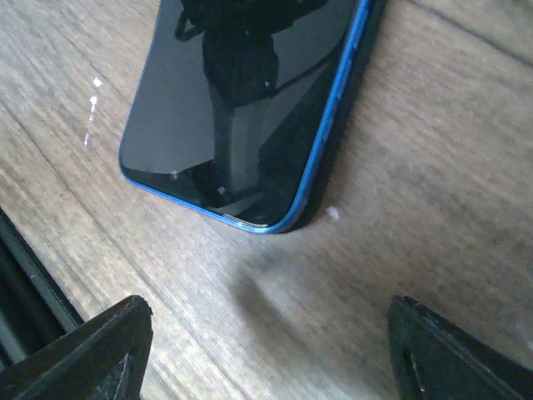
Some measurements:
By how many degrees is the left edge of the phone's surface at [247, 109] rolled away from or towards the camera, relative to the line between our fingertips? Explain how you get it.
Normal (right, down, forward): x=-0.39, y=-0.05, z=-0.92
Line between the fingertips: x=1.00, y=0.00, z=-0.01
Result: 22° away

